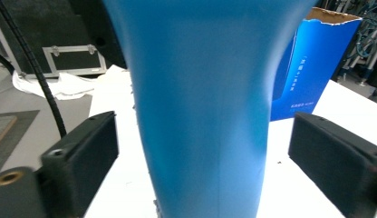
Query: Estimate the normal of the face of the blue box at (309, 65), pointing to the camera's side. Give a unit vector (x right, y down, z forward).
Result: (0.29, 0.57, -0.77)
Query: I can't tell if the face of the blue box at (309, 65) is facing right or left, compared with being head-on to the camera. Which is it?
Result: Right.
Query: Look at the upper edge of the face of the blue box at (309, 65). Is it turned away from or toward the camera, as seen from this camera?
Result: Toward the camera.
